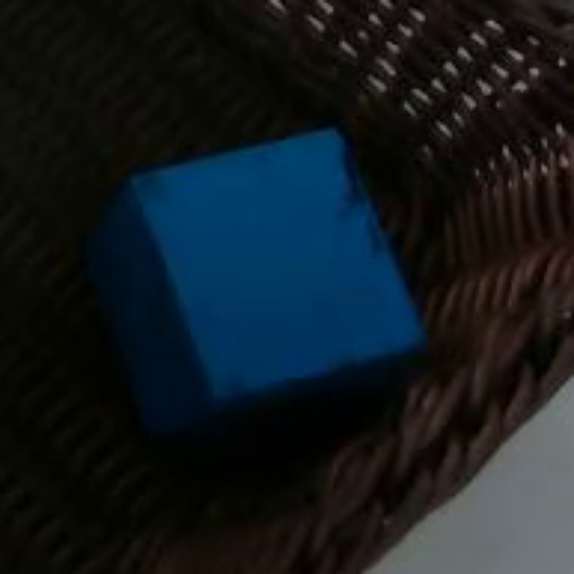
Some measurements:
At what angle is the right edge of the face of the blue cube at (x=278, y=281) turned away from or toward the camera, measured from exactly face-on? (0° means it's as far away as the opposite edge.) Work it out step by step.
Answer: Normal (right, down, forward): [0.31, -0.28, -0.91]
Result: away by 19°
